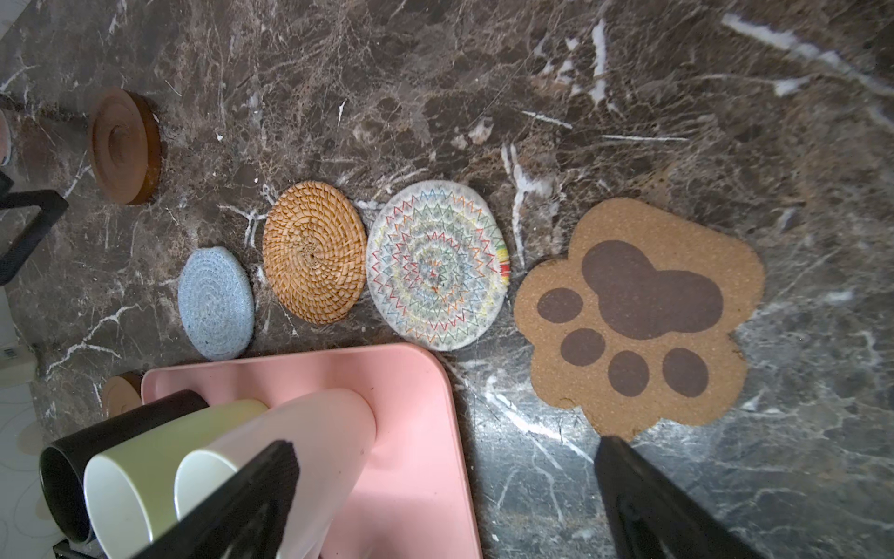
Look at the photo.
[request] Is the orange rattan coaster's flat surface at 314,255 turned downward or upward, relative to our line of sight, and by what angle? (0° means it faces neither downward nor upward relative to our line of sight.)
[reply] 5 deg down
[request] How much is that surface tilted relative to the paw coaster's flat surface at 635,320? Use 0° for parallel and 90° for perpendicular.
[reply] 1 deg
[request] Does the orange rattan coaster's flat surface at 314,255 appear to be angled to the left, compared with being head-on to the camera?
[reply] yes
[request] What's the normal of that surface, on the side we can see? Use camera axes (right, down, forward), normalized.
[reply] x=-0.36, y=0.13, z=-0.93
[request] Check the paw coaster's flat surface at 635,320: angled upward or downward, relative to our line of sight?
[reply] down
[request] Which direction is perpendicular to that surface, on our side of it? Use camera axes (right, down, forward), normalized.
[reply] x=-0.37, y=0.13, z=-0.92
